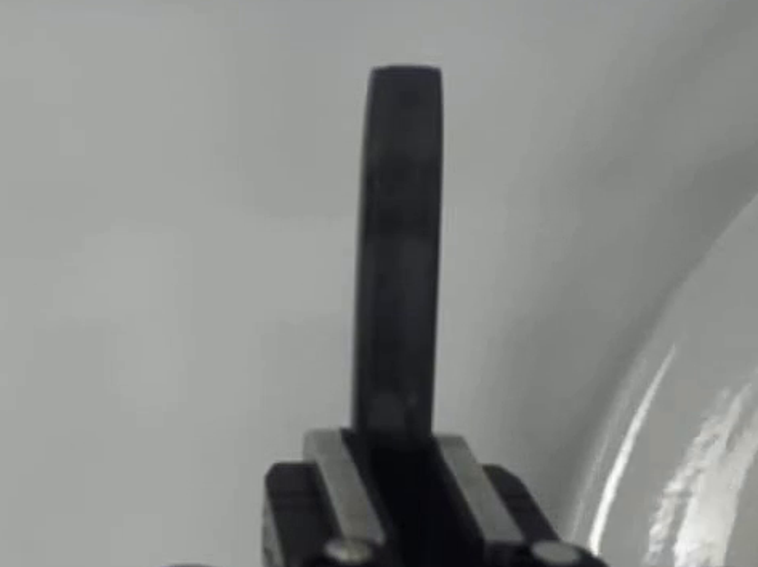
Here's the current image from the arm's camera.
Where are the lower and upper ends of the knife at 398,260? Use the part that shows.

390,447 and 406,66

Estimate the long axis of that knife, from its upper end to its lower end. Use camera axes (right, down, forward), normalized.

(-0.03, 1.00, 0.09)

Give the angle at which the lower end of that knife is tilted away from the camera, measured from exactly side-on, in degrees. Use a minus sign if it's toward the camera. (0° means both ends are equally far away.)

4

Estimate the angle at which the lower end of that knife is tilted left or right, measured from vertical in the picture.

Left by 2°.

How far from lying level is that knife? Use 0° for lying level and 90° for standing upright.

2°.

